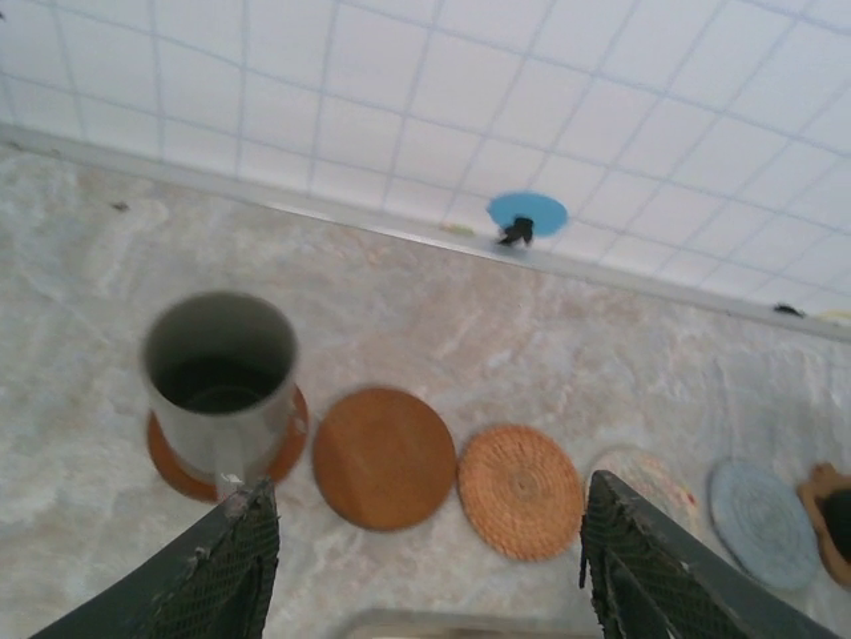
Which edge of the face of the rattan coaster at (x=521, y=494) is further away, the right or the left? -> Right.
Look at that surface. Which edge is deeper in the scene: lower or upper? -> Upper.
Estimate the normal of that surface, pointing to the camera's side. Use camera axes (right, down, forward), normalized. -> [0.28, -0.56, -0.78]
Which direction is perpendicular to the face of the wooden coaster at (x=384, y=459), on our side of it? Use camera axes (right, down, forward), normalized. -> [0.27, -0.56, -0.78]
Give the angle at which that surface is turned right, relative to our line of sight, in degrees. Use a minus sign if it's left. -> 13
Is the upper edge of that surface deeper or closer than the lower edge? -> Deeper.
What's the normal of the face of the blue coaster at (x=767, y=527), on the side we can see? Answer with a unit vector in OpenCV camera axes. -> [0.27, -0.55, -0.79]
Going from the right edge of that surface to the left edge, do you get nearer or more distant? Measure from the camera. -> Nearer.
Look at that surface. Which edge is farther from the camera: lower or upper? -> Upper.
